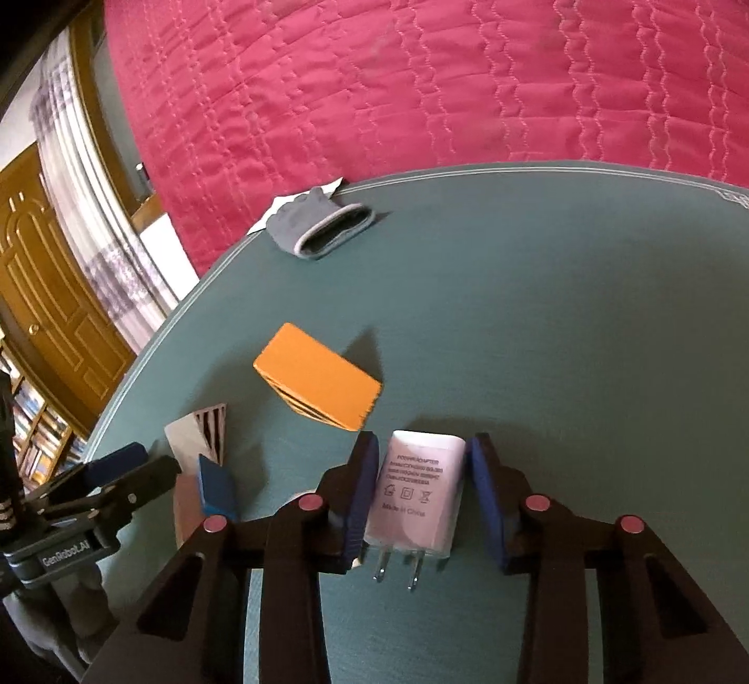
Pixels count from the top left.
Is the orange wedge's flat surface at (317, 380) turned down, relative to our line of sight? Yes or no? No
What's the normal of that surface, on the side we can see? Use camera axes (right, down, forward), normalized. [0.32, -0.34, -0.88]
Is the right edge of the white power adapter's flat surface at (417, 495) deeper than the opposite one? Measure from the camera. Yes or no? No
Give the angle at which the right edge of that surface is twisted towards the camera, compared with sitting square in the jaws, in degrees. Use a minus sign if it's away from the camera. 10
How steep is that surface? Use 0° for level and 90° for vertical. 8 deg
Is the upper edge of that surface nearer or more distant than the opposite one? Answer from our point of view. More distant
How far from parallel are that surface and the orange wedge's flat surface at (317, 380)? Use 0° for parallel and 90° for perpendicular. 39 deg
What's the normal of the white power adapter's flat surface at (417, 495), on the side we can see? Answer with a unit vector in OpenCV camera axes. [-0.28, -0.60, -0.75]
